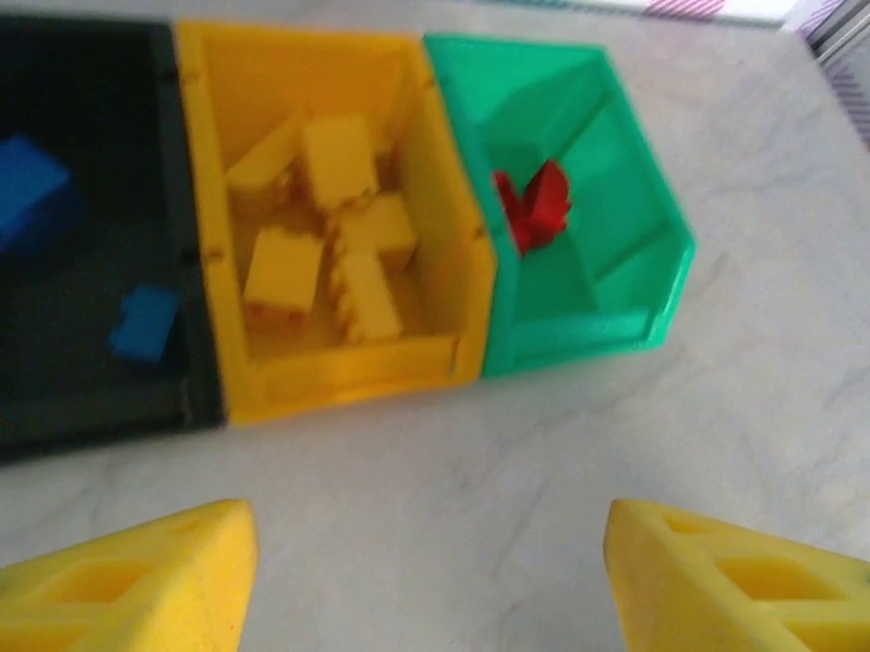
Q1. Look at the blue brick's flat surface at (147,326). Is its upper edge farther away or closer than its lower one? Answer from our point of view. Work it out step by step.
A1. Normal (right, down, forward): [0.25, -0.37, -0.89]
Result: Farther away.

